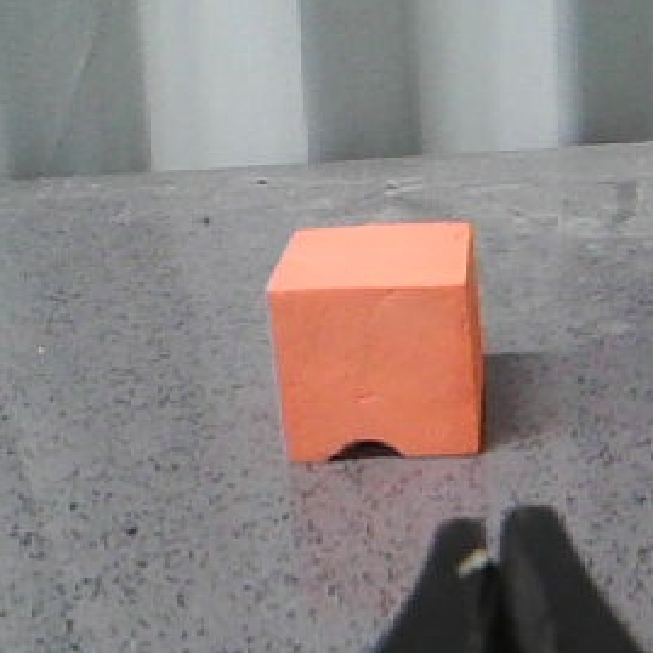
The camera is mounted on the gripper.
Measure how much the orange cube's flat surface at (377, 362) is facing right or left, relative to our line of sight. 5 degrees left
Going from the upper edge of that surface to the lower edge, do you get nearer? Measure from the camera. no
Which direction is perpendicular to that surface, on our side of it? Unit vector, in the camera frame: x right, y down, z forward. [-0.12, 0.40, -0.91]
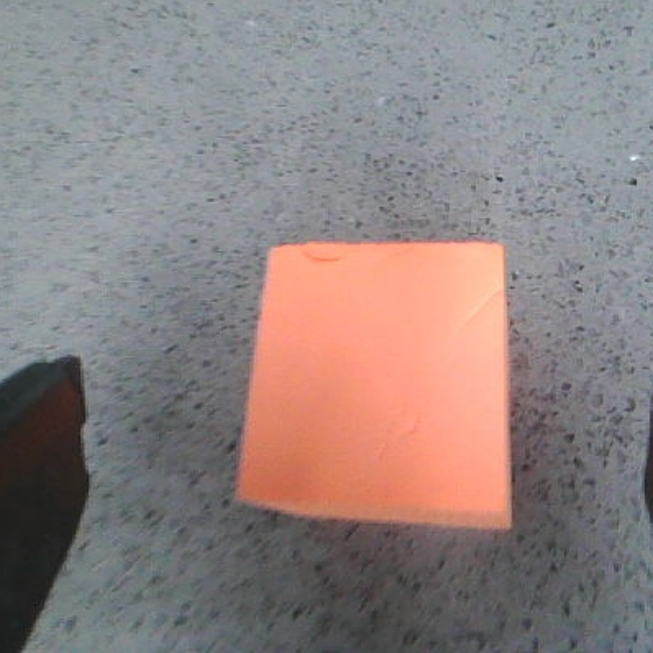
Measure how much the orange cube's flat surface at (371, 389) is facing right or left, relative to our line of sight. 7 degrees left
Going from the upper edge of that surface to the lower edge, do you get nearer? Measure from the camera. yes
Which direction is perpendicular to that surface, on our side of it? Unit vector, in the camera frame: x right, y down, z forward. [-0.17, -0.32, -0.93]
